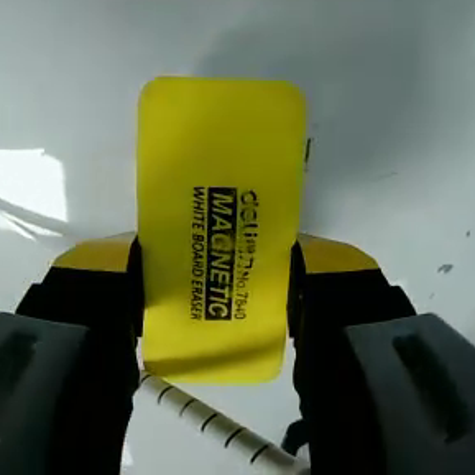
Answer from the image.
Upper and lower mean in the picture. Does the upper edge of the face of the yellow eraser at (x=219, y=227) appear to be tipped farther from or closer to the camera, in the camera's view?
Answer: Closer
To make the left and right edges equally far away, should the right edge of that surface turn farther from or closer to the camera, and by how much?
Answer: Turn it closer to the camera by 3 degrees
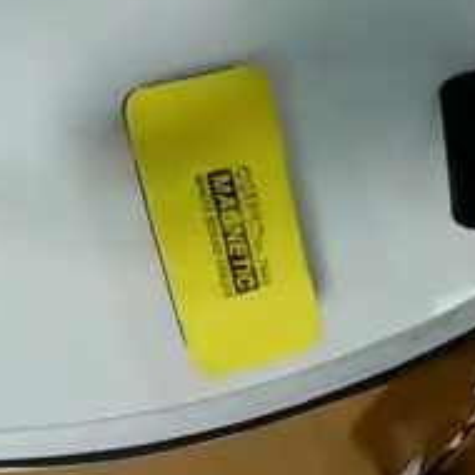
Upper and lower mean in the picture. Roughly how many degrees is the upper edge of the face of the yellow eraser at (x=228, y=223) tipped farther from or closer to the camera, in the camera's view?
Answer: Closer by 14 degrees
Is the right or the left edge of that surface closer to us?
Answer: Left
